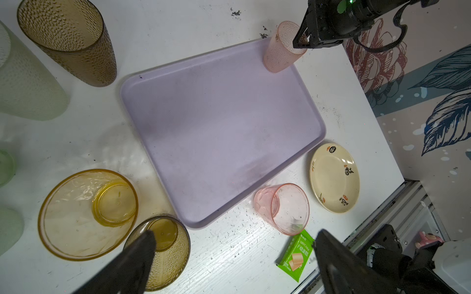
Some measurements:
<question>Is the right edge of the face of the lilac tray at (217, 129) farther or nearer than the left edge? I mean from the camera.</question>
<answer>farther</answer>
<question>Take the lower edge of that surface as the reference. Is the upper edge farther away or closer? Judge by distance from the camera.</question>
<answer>farther away</answer>
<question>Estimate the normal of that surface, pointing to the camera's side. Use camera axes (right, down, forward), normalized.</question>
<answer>(0.33, -0.18, -0.92)</answer>
